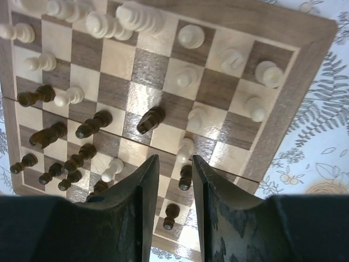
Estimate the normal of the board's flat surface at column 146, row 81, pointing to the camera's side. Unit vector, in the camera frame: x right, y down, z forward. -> [-0.21, 0.37, -0.90]
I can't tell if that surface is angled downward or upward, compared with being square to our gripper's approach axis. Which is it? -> up
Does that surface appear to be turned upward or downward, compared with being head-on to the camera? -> down
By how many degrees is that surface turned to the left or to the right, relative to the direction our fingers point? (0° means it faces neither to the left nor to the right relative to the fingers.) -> left by 13 degrees
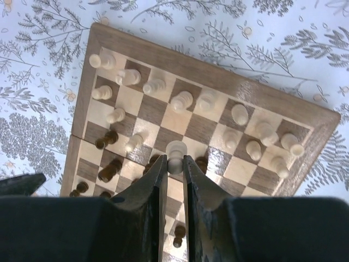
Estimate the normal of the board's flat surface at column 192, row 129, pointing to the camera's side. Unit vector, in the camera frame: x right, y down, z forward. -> [-0.20, 0.27, -0.94]
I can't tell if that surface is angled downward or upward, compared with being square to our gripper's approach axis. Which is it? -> up
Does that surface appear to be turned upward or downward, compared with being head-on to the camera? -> down
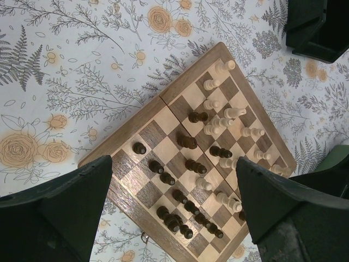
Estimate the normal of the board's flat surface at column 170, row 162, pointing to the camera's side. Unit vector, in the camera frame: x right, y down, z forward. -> [0.40, 0.04, -0.92]
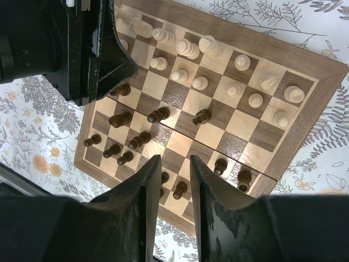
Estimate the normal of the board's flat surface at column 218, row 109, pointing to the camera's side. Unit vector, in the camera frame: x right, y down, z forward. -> [-0.33, 0.23, -0.92]
